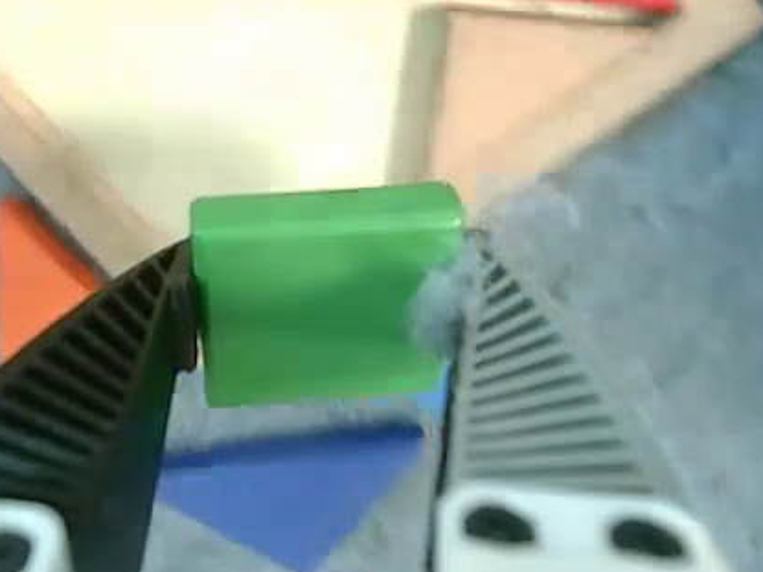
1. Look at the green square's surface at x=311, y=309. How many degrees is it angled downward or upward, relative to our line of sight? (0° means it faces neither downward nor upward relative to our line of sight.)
Downward by 44°
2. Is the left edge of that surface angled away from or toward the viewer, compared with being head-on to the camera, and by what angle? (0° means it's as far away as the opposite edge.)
Toward the viewer by 4°
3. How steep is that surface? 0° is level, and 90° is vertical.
13°
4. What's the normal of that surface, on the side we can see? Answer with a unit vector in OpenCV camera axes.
[0.12, 0.67, -0.73]
